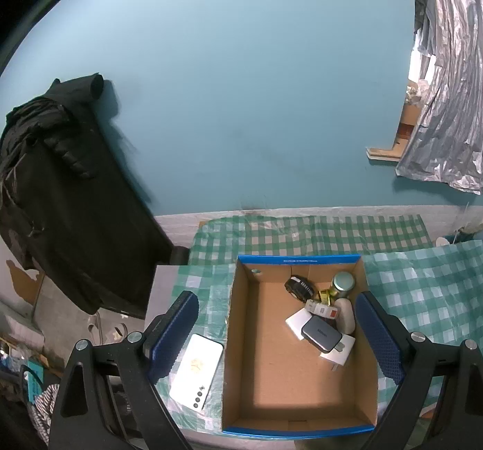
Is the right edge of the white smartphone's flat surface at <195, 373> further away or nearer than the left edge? Nearer
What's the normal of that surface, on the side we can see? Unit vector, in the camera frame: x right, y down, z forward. (-0.17, -0.63, -0.76)
